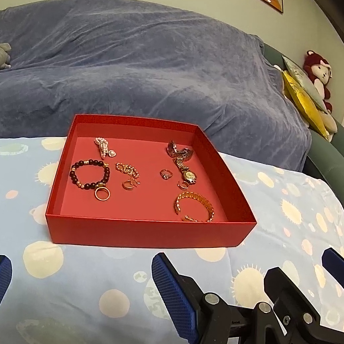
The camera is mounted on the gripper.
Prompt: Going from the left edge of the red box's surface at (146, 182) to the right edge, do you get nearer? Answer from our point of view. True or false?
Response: false

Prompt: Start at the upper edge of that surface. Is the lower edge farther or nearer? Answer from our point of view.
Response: nearer

